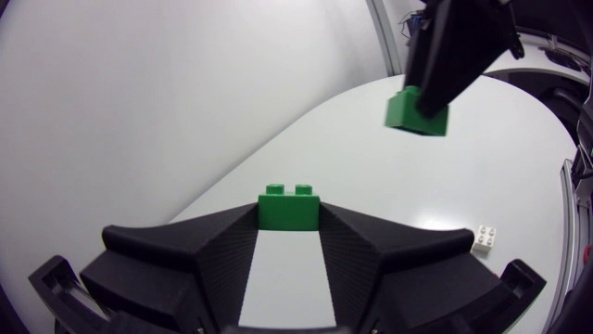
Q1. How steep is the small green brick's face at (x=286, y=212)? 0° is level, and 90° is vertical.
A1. 60 degrees

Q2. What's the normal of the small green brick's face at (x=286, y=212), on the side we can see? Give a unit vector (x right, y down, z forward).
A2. (0.03, 0.06, -1.00)

